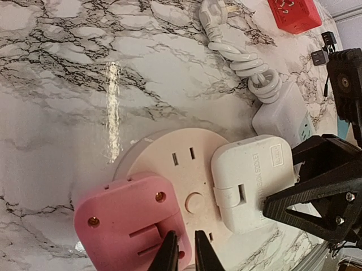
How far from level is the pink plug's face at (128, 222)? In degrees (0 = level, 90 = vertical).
2°
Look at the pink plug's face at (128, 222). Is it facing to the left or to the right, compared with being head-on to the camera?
right
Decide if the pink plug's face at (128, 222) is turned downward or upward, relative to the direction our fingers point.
up
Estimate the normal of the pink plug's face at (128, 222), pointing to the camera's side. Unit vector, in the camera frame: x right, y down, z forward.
x=0.46, y=-0.07, z=-0.88
